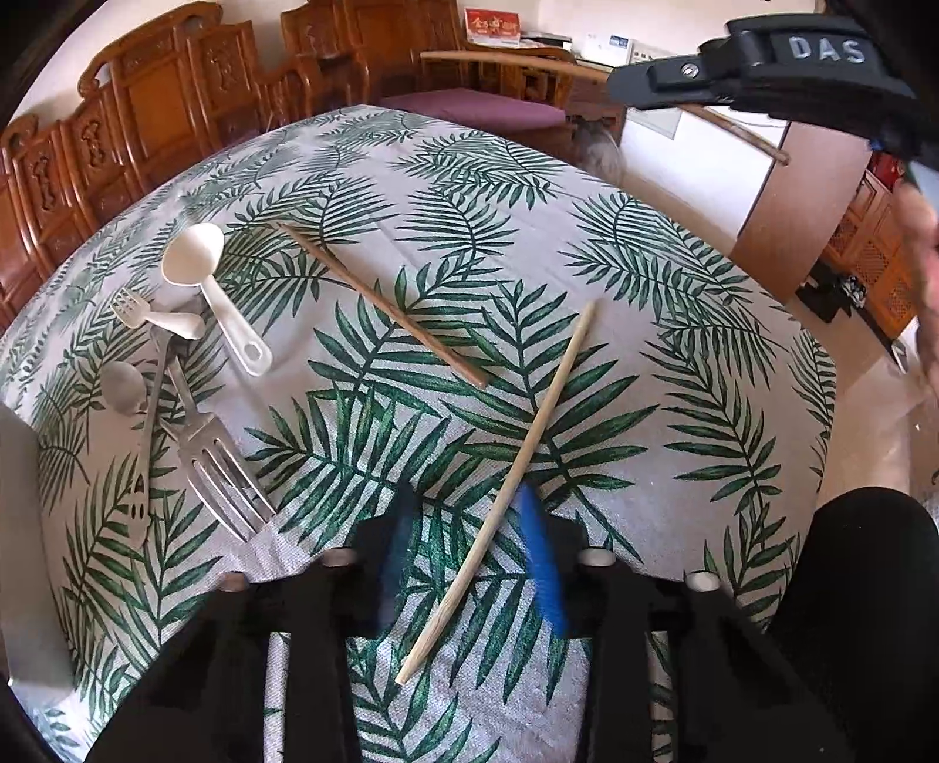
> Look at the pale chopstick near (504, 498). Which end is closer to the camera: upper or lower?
the lower end
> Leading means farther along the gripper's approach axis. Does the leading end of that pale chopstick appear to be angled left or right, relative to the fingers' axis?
right
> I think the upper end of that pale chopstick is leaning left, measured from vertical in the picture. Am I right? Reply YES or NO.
NO
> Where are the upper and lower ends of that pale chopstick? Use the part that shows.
(592, 300) and (401, 685)
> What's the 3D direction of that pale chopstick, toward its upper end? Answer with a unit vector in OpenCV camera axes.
x=0.45, y=-0.72, z=0.52
